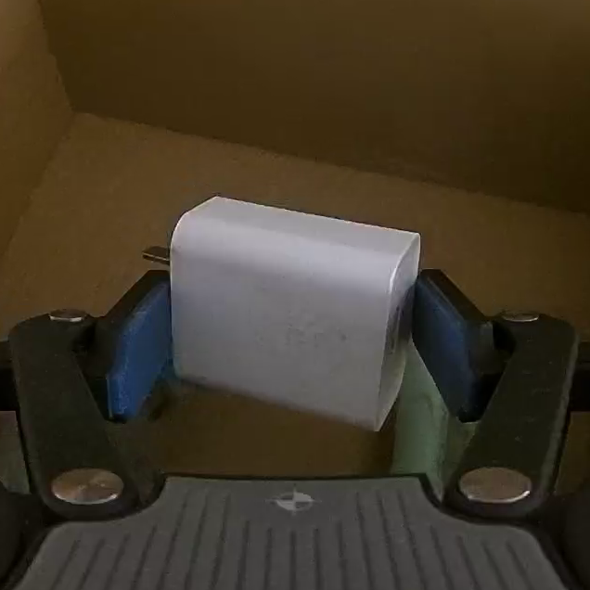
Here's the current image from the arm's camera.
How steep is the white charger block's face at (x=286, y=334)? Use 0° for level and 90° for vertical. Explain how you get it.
Normal (right, down, forward): x=-0.28, y=0.42, z=-0.86
Up: x=-0.01, y=-0.44, z=-0.90
Result: 54 degrees.
